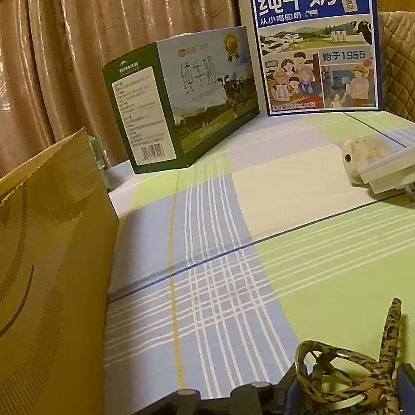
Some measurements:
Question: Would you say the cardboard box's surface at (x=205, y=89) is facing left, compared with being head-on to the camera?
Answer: no

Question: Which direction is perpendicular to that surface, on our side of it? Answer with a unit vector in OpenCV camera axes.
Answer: x=0.81, y=-0.01, z=-0.59

